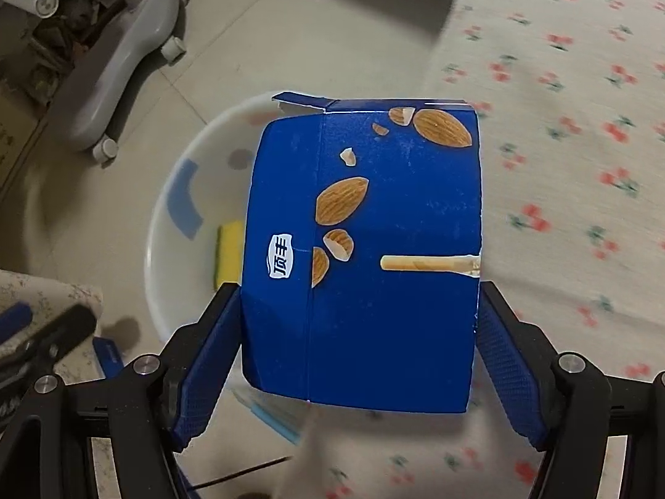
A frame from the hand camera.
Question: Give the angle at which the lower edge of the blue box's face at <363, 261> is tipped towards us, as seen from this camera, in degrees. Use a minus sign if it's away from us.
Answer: 0

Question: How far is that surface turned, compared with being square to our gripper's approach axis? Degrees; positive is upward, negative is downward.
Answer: 26

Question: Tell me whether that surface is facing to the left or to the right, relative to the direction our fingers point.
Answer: left

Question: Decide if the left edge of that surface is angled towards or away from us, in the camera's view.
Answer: away

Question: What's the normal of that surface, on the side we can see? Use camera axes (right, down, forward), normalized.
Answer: x=-0.23, y=-0.04, z=-0.97

